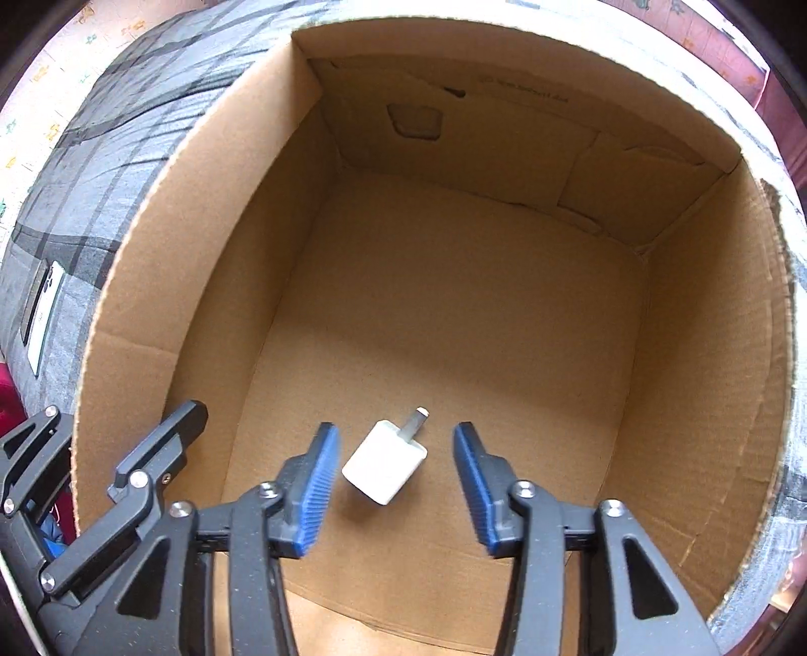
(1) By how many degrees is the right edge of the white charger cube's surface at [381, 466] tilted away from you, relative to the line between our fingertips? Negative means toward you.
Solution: -7
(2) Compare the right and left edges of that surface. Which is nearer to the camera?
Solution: Right
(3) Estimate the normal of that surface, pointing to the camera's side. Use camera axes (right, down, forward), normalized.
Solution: x=-0.11, y=-0.21, z=-0.97
